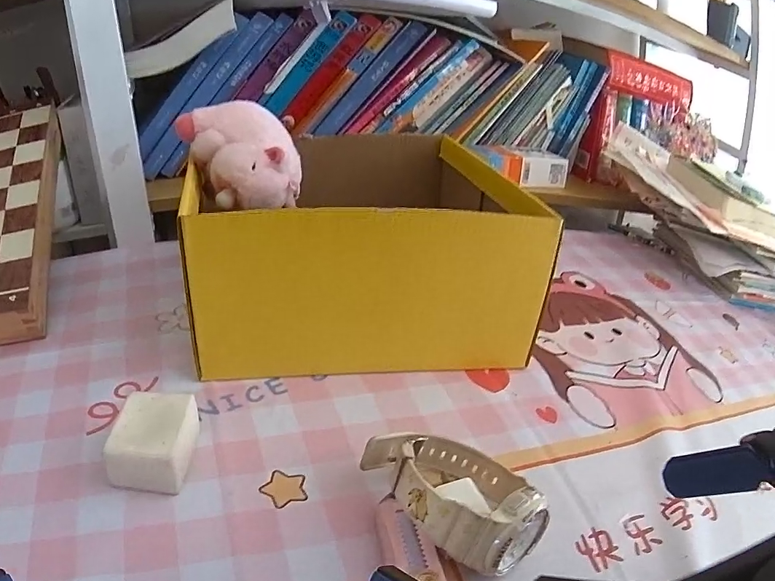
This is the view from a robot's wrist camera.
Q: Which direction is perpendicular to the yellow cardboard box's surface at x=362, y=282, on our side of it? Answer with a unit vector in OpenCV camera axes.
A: [0.24, 0.51, -0.83]
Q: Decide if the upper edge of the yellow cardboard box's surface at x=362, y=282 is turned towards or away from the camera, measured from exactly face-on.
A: Towards.
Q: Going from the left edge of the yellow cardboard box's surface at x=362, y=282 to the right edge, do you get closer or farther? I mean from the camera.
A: Farther.
